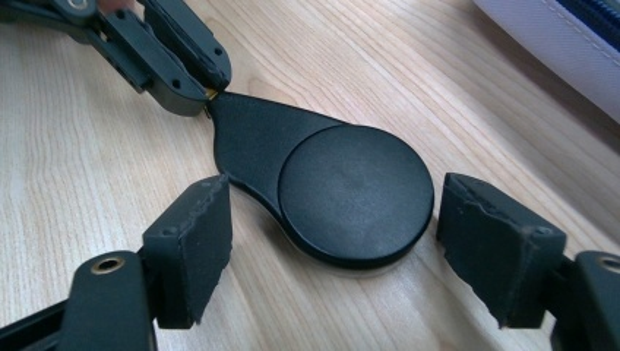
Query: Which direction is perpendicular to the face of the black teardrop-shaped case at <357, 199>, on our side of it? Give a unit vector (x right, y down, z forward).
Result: x=-0.03, y=-0.46, z=-0.89
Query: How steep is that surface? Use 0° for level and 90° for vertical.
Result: 4°
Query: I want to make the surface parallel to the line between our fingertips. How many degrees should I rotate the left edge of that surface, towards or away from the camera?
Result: turn it towards the camera by 3°
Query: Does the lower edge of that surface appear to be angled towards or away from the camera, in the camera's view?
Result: towards the camera
